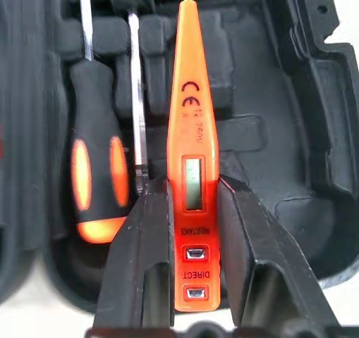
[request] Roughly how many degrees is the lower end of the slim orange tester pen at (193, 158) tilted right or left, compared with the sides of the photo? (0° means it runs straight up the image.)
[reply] 2 degrees right
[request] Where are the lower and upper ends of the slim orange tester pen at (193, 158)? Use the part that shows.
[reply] (198, 311) and (187, 0)
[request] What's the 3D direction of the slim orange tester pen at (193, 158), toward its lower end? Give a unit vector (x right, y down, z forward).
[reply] [0.04, 1.00, 0.02]
